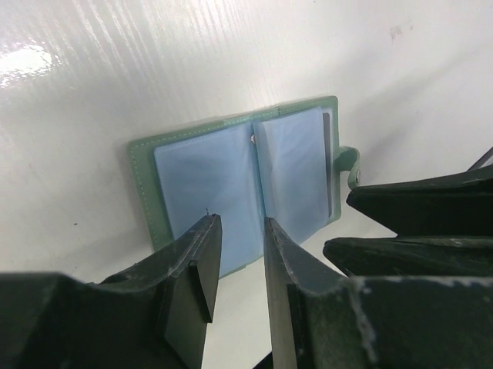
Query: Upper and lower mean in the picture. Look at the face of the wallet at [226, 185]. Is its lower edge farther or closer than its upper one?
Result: Farther
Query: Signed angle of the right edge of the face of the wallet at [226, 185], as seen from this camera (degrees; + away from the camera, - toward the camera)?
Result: 27
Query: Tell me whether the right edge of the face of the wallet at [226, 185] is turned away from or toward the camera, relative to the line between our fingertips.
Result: Away from the camera
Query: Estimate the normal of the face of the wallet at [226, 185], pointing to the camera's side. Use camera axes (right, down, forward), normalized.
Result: x=0.50, y=0.26, z=-0.83
